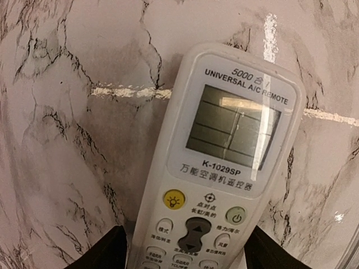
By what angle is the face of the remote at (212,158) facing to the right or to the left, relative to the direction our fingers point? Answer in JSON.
{"direction": "left", "degrees": 4}
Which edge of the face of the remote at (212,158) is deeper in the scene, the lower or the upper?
the lower edge
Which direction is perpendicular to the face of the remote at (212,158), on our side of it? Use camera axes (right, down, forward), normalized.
(-0.09, 0.14, -0.99)
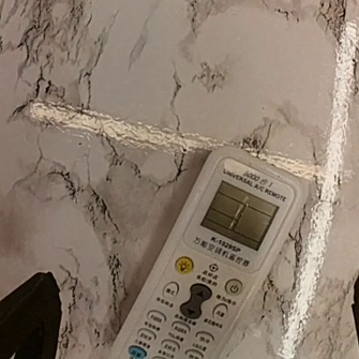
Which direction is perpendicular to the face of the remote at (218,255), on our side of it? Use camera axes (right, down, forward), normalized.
(-0.08, 0.03, -1.00)
